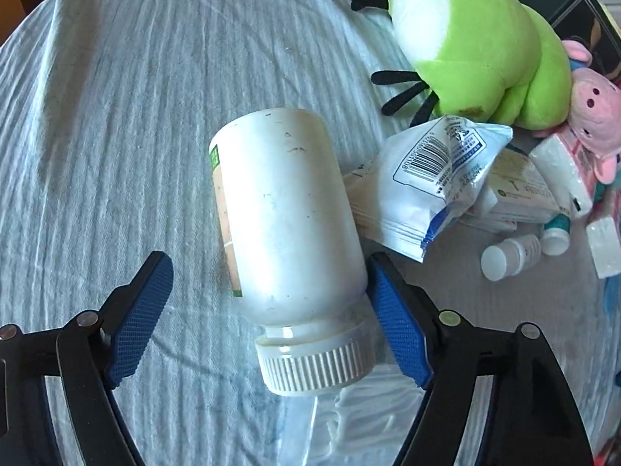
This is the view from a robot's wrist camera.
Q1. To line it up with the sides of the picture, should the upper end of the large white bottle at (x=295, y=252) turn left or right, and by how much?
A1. Turn it right by 14°

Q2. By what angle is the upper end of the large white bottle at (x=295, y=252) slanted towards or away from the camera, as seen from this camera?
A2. Towards by 3°

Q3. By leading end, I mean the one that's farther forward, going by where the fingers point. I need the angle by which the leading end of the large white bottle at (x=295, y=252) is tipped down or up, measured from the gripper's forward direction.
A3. Up by 61°

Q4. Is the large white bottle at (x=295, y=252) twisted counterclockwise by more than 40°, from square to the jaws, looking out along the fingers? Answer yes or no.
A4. No

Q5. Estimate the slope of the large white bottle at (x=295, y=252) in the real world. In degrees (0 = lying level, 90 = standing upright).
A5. 6°

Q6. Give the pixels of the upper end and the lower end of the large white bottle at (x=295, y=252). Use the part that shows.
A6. (x=259, y=110) and (x=330, y=391)

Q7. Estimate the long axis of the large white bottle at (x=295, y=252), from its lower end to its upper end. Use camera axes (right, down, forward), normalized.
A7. x=-0.25, y=-0.97, z=0.00

